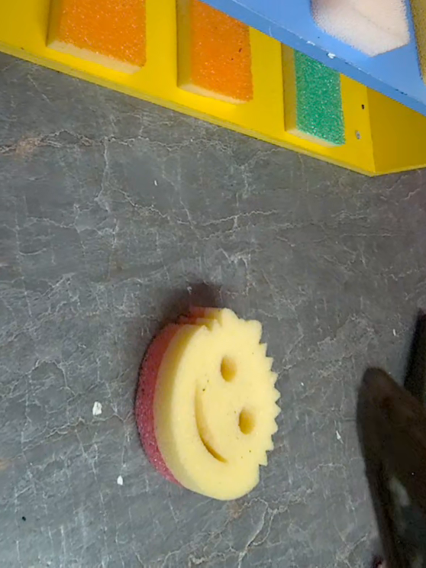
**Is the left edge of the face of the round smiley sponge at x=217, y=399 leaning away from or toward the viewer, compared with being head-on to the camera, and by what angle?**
toward by 45°

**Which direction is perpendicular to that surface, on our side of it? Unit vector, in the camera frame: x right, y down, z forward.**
(0.70, -0.03, -0.71)

